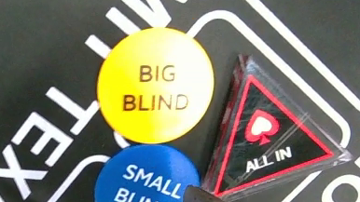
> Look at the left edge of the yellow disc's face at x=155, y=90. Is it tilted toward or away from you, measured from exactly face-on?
Toward
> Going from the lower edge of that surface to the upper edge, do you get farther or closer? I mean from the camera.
Closer
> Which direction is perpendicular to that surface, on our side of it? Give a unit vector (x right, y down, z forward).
x=0.30, y=0.20, z=-0.93
